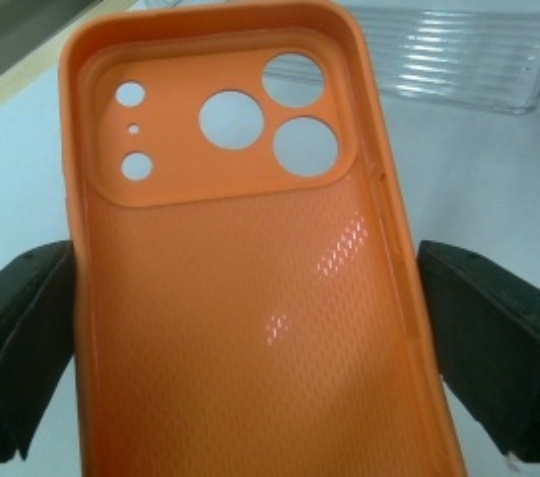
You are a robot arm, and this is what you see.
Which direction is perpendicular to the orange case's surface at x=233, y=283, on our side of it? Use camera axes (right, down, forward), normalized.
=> (0.14, -0.23, -0.96)
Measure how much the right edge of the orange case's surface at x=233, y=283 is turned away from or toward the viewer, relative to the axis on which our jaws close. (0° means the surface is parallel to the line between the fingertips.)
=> 0°
